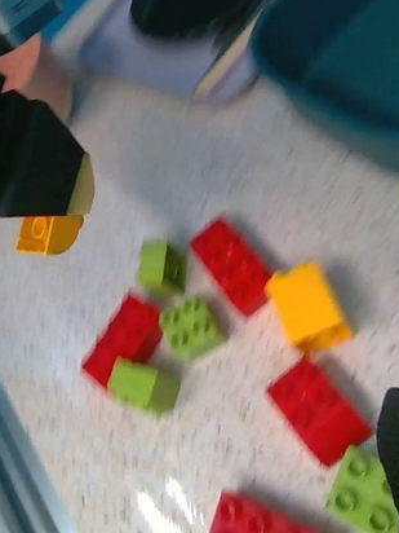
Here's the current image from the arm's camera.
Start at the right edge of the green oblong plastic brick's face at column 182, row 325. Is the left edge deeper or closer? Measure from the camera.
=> deeper
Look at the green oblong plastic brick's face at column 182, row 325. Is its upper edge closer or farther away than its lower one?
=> farther away
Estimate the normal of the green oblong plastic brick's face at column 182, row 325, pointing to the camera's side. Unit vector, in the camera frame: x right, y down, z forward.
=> (-0.42, -0.35, -0.84)
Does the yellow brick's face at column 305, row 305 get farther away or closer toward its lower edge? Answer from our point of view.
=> closer
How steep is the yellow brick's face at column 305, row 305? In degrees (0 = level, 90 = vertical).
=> 1 degree
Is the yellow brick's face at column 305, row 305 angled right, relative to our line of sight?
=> no
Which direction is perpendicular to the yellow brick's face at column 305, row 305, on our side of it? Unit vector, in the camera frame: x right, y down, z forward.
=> (-0.44, -0.36, -0.83)
